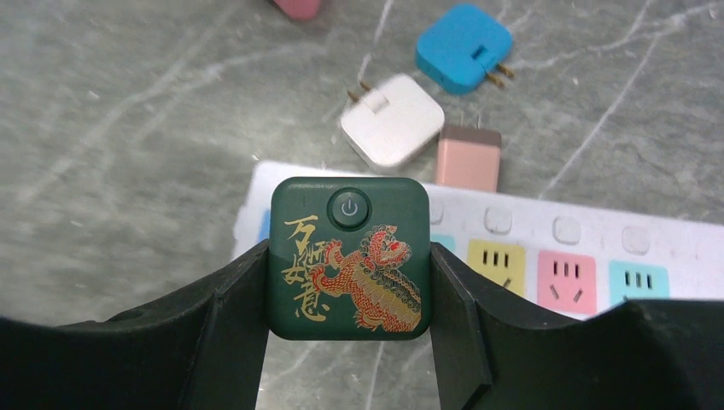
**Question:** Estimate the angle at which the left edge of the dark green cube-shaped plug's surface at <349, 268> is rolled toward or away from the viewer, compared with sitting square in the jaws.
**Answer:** 1° away

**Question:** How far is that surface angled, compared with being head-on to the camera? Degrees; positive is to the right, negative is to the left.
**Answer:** -5

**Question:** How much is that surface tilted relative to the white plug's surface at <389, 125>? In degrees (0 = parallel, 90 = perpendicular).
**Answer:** 6°

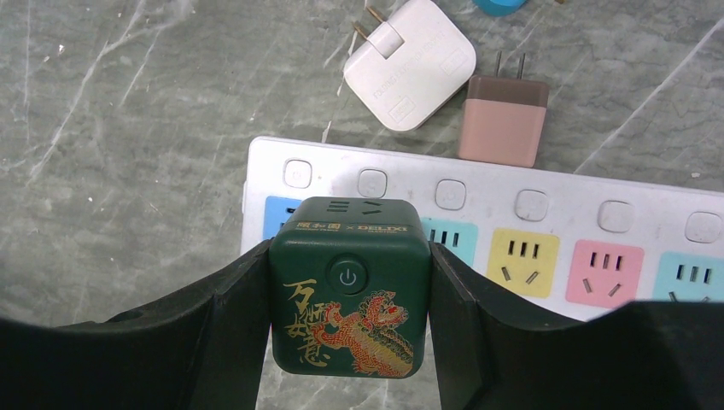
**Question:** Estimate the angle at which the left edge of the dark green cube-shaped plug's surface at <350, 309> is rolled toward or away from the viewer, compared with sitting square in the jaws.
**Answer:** 4° away

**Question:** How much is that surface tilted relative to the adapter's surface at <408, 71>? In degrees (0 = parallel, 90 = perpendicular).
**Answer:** 6°

